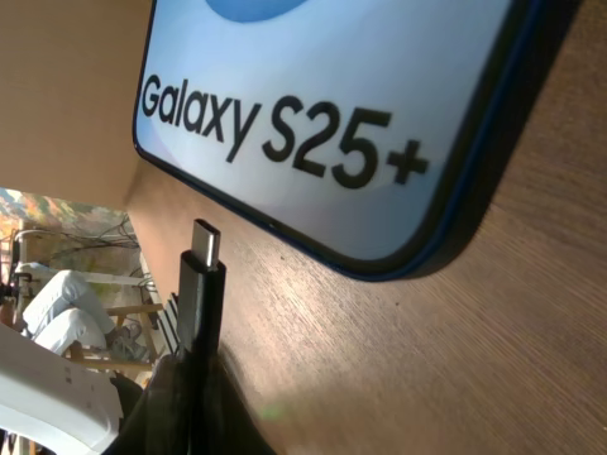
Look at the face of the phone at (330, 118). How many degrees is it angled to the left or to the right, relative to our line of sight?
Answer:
38 degrees left
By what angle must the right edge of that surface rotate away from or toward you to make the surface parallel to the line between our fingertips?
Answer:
Turn it 54 degrees away from me
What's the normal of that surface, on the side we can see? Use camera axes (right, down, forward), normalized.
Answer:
(-0.65, -0.03, -0.76)
